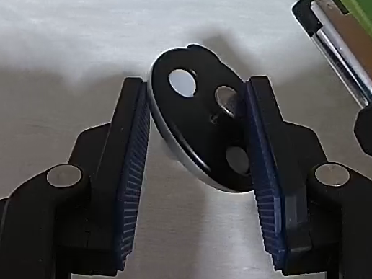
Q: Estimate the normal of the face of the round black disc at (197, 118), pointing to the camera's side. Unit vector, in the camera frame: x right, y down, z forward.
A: [0.39, -0.42, -0.82]
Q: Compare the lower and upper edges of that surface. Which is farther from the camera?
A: Upper
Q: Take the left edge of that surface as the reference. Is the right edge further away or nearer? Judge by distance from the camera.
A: Further away
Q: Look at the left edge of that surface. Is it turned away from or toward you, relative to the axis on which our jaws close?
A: Toward
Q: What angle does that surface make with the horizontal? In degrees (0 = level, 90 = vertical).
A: 12°
